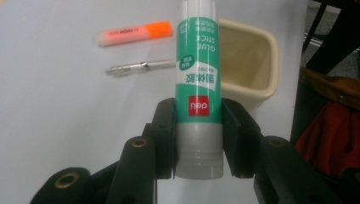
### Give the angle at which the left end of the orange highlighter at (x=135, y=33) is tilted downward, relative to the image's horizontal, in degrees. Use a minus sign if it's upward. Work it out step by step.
Ends: left (x=96, y=40); right (x=171, y=28)
Result: 9

